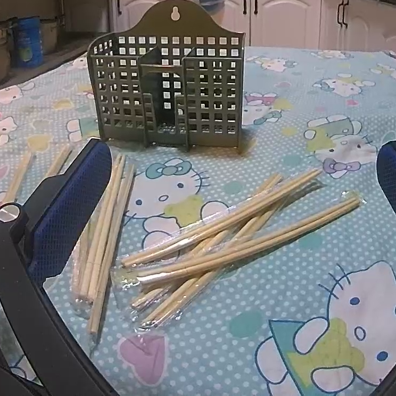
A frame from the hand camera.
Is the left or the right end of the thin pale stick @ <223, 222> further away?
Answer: right
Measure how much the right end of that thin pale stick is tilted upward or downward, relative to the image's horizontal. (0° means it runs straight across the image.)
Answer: up by 26°
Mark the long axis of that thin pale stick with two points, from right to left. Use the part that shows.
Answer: <320, 169> and <122, 265>
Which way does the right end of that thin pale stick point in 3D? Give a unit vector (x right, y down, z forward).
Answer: (0.87, -0.39, 0.30)
